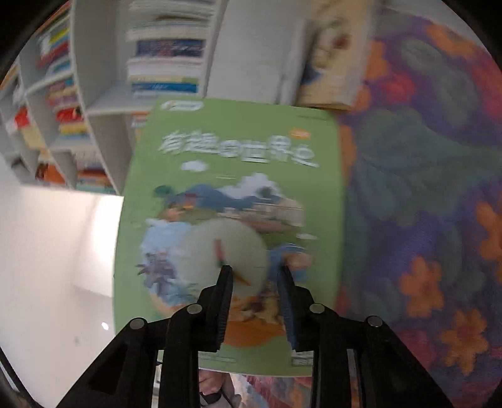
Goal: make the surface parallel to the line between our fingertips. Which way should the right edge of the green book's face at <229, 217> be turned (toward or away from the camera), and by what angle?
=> turn it 1 degree toward the camera
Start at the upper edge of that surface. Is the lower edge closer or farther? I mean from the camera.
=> closer
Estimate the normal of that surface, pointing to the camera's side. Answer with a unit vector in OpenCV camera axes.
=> [0.02, -0.30, -0.95]
